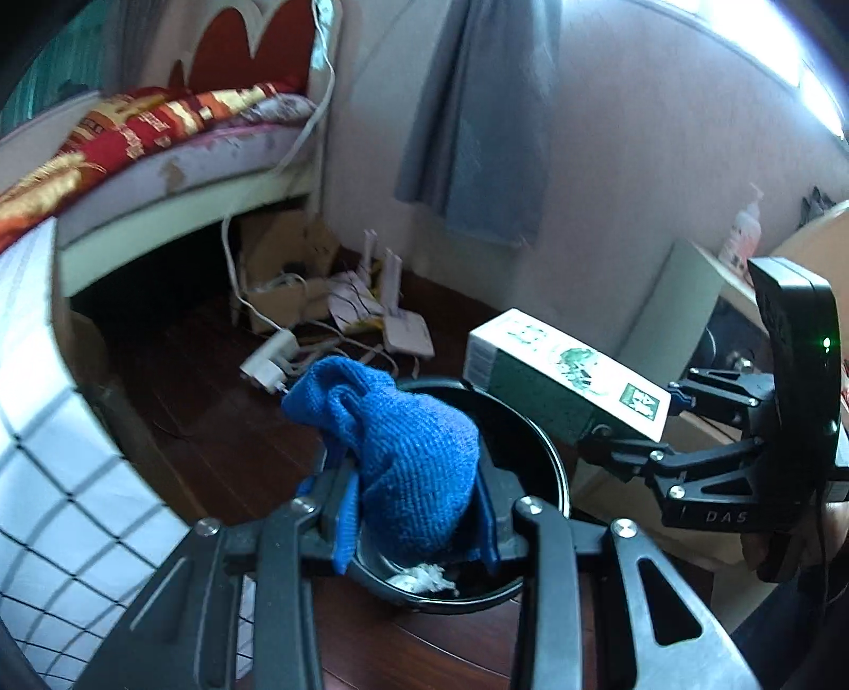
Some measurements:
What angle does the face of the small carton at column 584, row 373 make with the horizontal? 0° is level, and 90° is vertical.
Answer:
8 degrees
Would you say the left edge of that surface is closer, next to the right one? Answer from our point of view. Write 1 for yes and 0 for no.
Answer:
1
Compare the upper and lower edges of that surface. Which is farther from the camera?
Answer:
upper
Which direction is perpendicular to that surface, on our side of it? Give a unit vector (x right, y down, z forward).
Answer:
x=0.09, y=-0.82, z=-0.56
